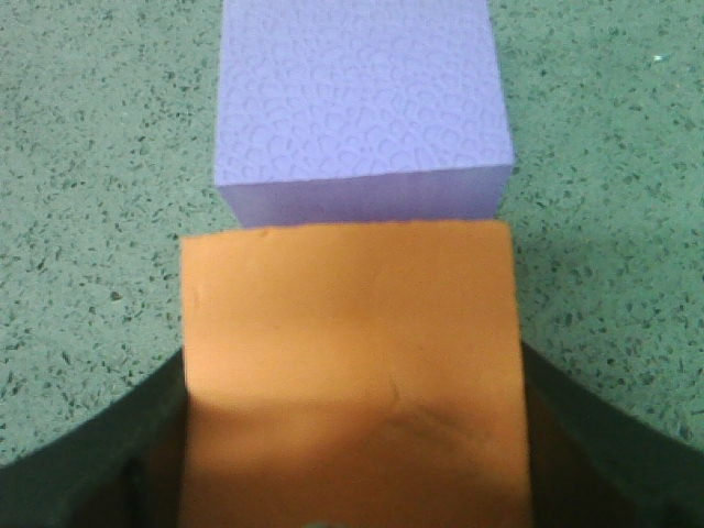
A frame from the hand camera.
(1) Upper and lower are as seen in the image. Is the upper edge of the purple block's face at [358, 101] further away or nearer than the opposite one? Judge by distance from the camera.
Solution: Further away
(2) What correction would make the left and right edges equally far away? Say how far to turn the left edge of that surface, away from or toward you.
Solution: Turn it toward me by 6°
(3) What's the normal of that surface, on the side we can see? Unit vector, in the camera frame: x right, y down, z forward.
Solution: x=-0.10, y=-0.34, z=-0.93
